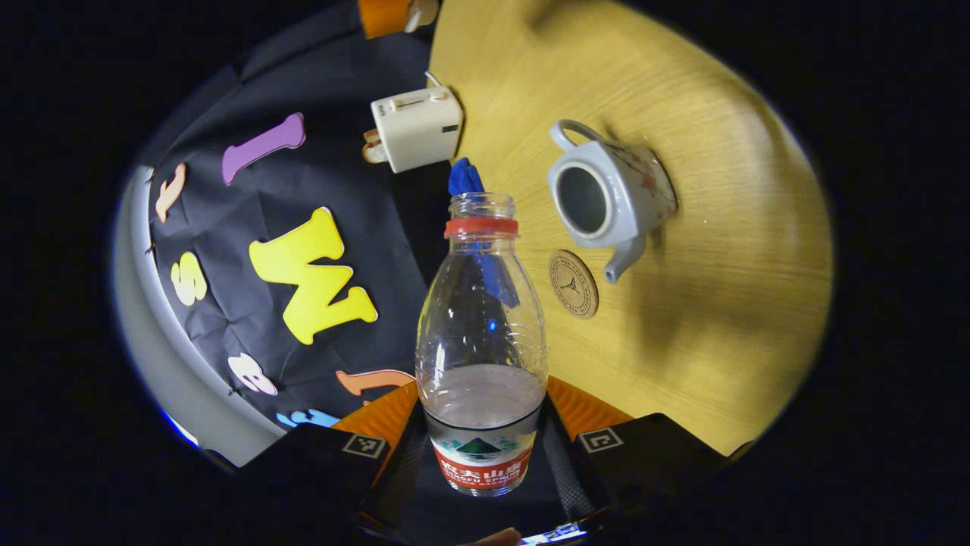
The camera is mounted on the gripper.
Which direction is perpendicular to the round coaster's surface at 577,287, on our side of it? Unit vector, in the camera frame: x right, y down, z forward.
(-0.91, 0.37, -0.18)
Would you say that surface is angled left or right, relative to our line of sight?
left
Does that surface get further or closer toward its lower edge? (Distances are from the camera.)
further
